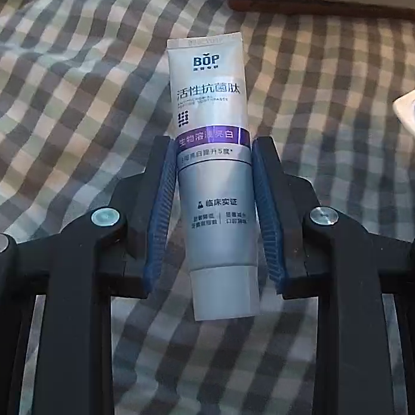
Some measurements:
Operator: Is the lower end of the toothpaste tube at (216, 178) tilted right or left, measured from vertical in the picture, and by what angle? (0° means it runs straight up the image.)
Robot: 4° right.
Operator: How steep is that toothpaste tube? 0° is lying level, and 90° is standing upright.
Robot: 5°.
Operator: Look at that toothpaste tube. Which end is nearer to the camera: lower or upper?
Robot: The lower end.
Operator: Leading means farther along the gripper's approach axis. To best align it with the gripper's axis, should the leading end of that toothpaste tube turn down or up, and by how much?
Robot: Turn it 44° down.
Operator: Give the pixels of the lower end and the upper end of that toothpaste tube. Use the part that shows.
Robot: (226, 320) and (206, 35)
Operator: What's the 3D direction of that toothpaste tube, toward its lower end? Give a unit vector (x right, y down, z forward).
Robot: (0.06, 0.99, -0.12)
